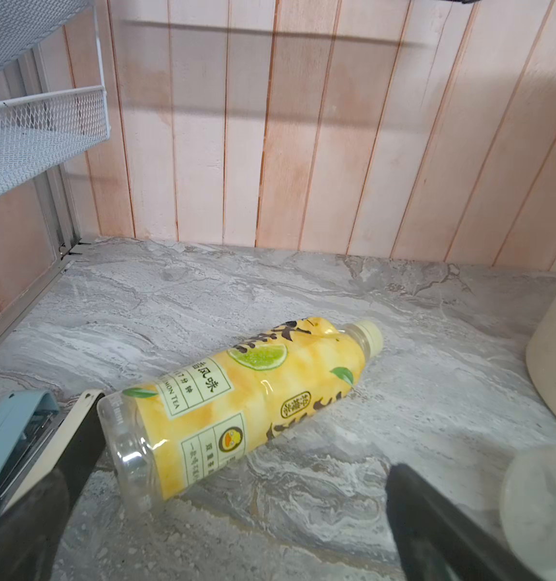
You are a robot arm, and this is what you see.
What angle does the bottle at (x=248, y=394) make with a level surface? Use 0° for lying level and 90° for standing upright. 1°.
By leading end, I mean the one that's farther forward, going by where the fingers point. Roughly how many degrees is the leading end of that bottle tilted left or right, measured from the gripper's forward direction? 58° right.
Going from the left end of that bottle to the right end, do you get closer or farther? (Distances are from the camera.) Farther.
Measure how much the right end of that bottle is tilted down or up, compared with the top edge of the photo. 28° up.
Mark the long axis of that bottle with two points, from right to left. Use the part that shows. (x=376, y=325) and (x=113, y=466)
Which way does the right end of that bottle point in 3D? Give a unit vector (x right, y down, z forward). (0.76, -0.26, 0.60)
